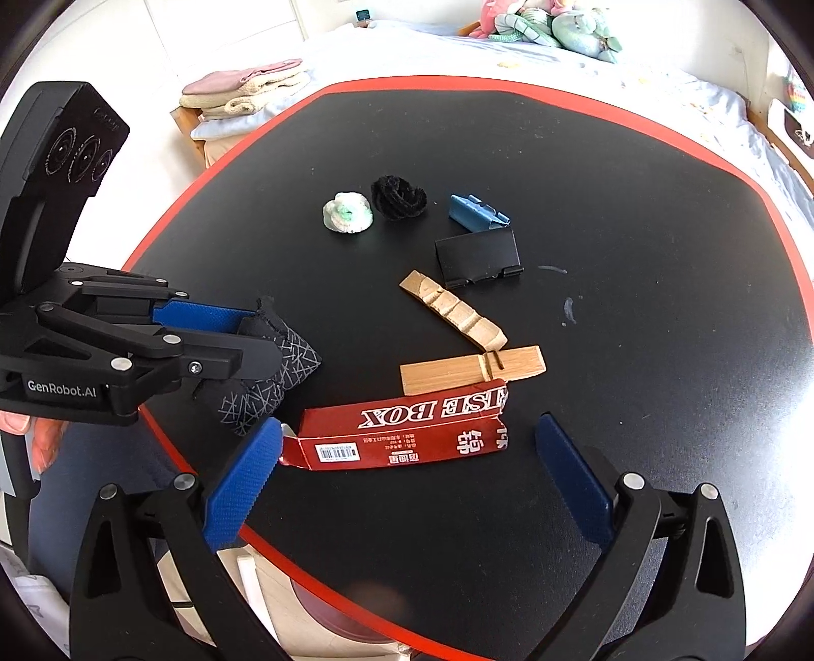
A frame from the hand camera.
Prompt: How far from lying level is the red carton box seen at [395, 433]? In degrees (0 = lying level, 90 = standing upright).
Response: 1°

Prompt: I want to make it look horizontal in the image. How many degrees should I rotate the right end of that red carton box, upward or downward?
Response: turn it 8° down

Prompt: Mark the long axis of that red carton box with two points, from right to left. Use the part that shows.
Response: [512, 413] and [278, 444]

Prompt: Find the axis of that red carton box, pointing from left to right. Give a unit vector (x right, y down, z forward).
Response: [0.98, -0.17, -0.06]

